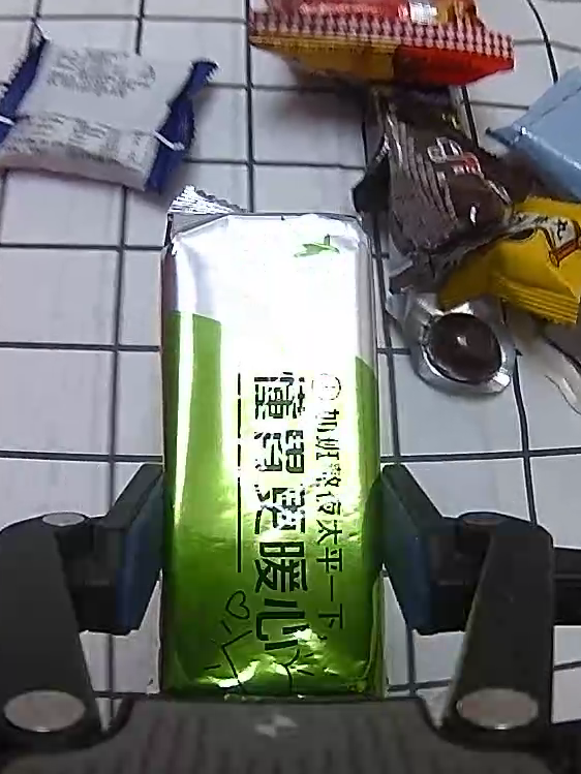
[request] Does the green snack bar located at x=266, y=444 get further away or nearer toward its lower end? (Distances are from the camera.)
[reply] nearer
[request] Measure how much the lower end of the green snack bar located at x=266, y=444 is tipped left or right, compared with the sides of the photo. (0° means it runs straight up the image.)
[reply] 1° right
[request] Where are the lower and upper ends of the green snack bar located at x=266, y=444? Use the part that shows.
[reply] x=272, y=699 and x=261, y=187
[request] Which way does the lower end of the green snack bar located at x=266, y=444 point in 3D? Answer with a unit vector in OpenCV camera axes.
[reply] x=0.03, y=0.97, z=-0.22
